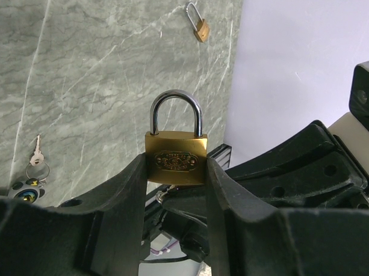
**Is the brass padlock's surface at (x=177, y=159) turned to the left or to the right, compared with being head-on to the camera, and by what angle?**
4° to the left

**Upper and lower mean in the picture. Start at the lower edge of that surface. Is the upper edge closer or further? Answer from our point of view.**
Closer

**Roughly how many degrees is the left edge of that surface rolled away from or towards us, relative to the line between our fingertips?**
1° away from us

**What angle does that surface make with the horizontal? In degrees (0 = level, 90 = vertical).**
55°

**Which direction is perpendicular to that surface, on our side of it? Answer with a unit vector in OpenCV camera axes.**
[-0.04, 0.38, -0.92]

